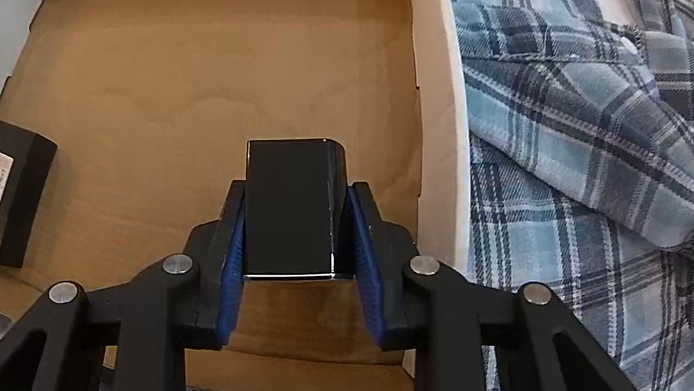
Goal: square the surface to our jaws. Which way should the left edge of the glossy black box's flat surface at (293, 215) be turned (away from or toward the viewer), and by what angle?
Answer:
Turn it 1° away from the viewer.
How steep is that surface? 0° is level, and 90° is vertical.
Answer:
10°.
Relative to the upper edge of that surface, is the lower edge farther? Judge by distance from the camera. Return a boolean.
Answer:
False
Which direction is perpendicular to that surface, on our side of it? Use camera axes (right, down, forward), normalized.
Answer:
(0.14, -0.31, -0.94)
